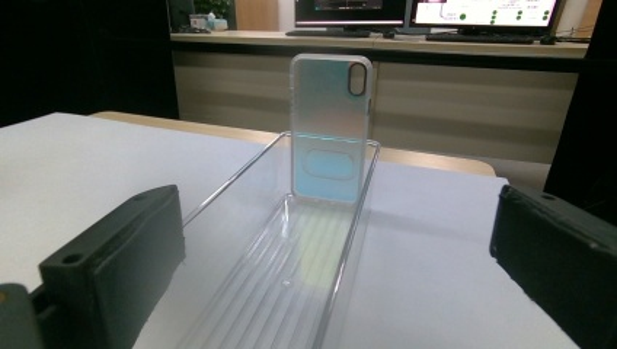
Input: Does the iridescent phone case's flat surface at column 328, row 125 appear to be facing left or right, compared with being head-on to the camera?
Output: Left
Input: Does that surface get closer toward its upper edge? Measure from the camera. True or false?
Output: True
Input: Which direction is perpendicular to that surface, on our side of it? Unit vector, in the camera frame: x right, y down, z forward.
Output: (-0.23, 0.44, -0.87)
